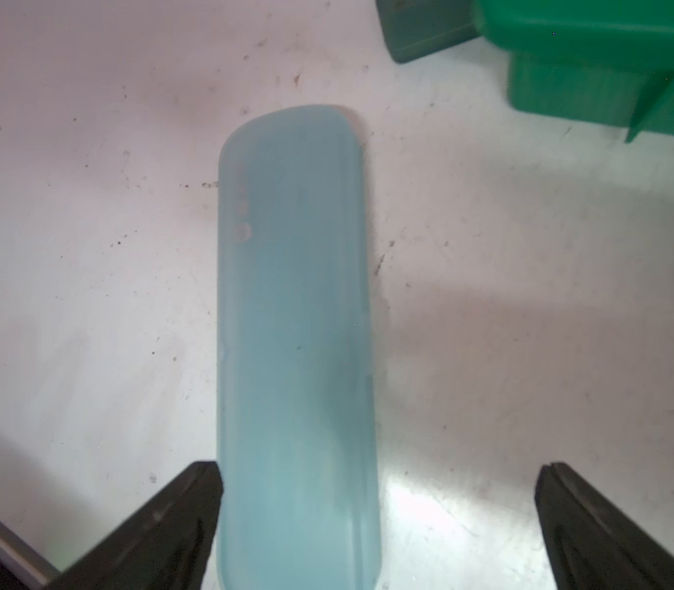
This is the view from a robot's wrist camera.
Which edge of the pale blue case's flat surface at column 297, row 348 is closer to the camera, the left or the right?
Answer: right
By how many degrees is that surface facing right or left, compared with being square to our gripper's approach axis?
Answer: 16° left
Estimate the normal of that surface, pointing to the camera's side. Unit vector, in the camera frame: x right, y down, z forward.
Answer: x=-0.38, y=-0.12, z=-0.92
